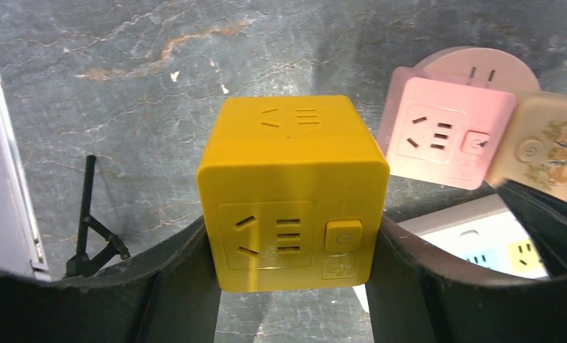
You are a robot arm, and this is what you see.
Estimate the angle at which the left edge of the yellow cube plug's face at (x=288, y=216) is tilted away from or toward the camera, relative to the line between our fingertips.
Toward the camera by 4°.
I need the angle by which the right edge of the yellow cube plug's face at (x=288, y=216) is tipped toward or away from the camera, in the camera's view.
Away from the camera by 3°.
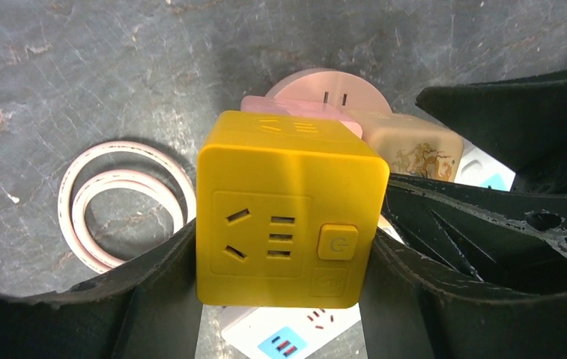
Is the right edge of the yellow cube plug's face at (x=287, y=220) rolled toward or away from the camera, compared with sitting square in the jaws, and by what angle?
Away from the camera by 4°.
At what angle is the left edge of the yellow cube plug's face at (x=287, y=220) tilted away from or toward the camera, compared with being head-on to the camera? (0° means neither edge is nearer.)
Toward the camera by 5°.
